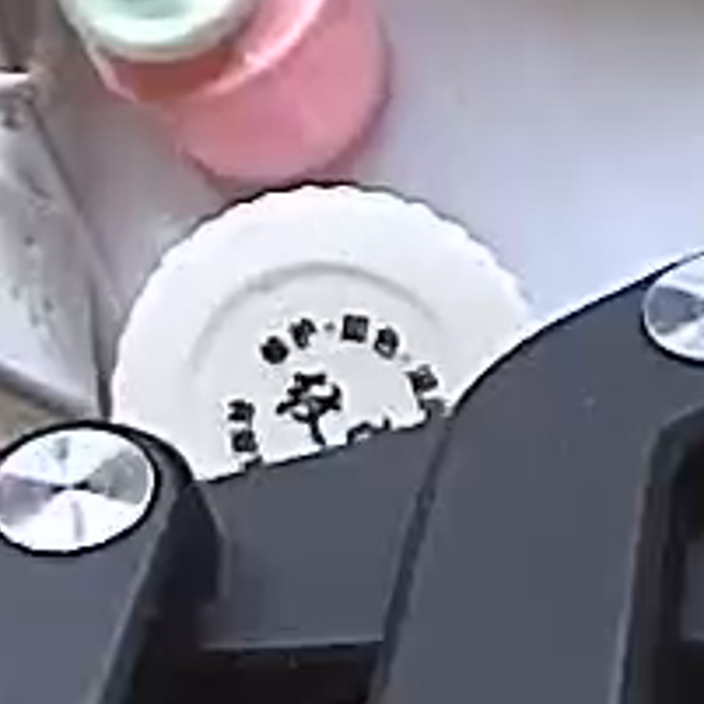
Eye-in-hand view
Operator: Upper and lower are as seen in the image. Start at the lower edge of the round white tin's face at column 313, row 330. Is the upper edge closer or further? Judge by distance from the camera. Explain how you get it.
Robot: Normal (right, down, forward): [-0.26, -0.20, -0.95]
Result: Further.
